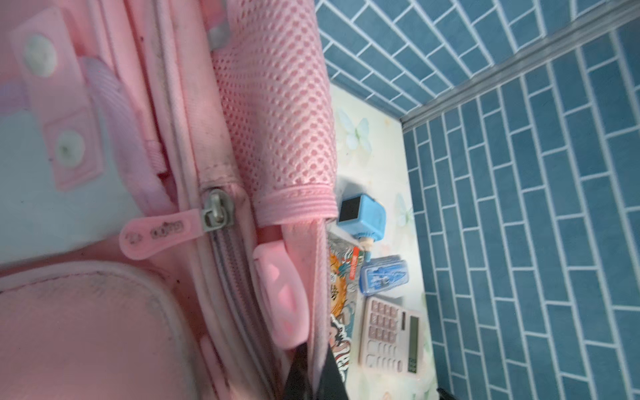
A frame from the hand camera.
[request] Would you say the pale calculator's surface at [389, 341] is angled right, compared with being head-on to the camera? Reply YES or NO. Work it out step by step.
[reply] Normal (right, down, forward): (0.52, -0.27, -0.81)
Result: YES
